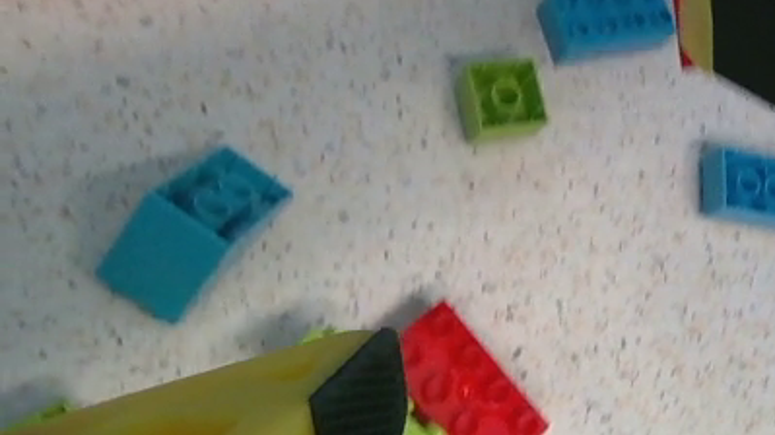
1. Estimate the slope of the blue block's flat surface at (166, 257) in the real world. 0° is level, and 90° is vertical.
47°.
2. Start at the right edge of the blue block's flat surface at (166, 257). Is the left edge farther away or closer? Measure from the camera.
Farther away.
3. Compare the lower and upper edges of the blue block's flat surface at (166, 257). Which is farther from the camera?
The lower edge.
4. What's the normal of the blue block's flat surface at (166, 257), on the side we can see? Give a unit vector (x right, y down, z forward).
x=-0.33, y=0.40, z=-0.86
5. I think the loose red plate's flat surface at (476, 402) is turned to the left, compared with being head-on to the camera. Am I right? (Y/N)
N
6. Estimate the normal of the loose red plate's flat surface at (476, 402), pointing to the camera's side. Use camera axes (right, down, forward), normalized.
x=0.14, y=-0.24, z=-0.96
